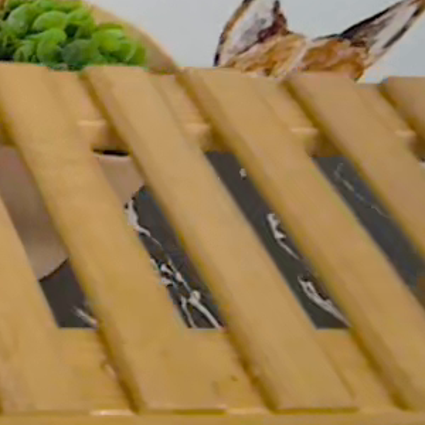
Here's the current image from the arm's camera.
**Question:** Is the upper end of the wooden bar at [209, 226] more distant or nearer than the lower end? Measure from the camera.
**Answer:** more distant

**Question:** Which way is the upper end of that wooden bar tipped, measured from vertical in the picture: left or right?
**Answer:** left

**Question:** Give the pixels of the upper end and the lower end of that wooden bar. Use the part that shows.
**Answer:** [106, 58] and [323, 412]

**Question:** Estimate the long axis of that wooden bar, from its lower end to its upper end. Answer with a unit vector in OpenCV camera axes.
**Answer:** x=-0.43, y=-0.77, z=0.48

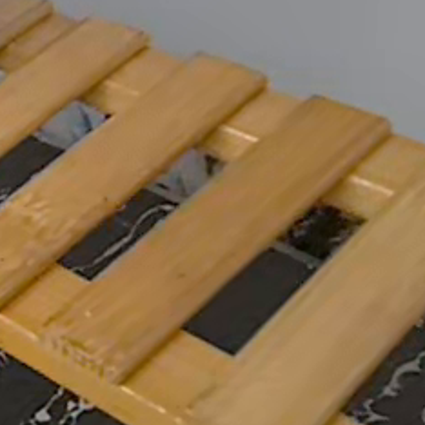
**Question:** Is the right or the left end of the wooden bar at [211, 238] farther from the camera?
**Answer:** right

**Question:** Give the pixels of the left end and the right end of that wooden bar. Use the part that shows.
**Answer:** [71, 369] and [361, 98]

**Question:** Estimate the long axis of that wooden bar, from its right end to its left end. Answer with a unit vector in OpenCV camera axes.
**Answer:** x=-0.54, y=0.48, z=-0.69

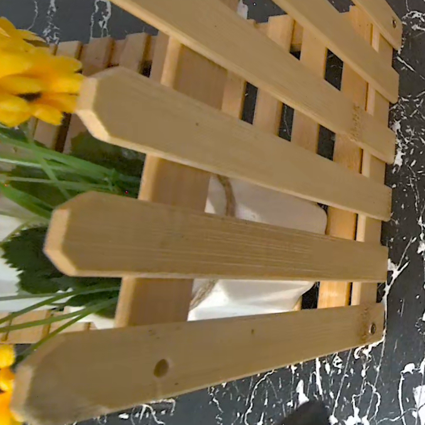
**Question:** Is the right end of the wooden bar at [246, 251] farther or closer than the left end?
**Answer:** farther

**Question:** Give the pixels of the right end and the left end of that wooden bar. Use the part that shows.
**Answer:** [387, 264] and [46, 232]

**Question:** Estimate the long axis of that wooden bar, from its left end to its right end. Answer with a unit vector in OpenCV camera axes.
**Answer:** x=0.72, y=0.17, z=0.68

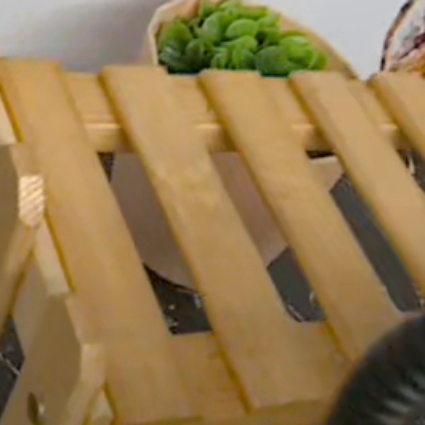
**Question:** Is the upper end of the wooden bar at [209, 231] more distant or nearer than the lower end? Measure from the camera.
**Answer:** more distant

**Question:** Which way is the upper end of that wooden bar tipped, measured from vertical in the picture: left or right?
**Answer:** left

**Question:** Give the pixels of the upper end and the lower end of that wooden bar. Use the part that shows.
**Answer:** [135, 56] and [287, 412]

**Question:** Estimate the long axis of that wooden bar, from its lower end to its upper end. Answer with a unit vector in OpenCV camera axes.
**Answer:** x=-0.35, y=-0.75, z=0.57

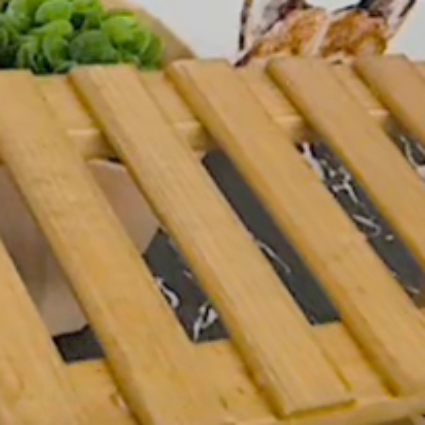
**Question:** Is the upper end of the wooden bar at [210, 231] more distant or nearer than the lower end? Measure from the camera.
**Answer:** more distant

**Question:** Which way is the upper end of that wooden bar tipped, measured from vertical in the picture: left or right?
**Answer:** left

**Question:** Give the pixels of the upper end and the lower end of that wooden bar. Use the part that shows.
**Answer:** [106, 54] and [320, 418]

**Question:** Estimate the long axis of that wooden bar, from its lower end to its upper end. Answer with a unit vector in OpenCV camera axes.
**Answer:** x=-0.44, y=-0.70, z=0.56

